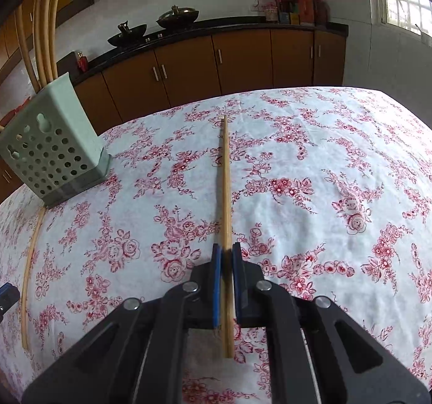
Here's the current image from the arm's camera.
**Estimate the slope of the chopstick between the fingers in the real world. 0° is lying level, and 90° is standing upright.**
0 degrees.

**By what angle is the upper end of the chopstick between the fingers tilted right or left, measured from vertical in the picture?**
1 degree left.

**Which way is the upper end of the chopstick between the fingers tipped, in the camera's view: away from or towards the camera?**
Away.

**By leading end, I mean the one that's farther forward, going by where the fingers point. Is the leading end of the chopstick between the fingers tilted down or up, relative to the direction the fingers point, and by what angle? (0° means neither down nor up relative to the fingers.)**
37 degrees up.

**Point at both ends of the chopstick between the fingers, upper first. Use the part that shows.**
(225,115) and (228,357)

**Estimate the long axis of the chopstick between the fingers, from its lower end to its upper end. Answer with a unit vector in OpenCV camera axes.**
[0.03, -0.79, 0.62]

